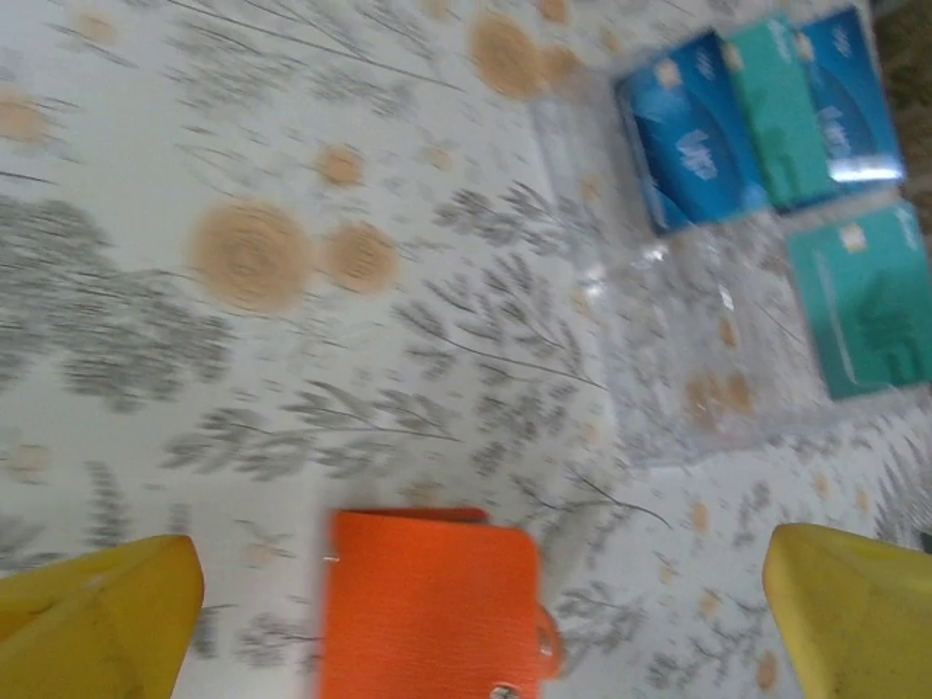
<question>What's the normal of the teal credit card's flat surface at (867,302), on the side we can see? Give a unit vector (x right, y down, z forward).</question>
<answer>(-0.39, 0.10, -0.92)</answer>
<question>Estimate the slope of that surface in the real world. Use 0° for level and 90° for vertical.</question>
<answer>57 deg</answer>
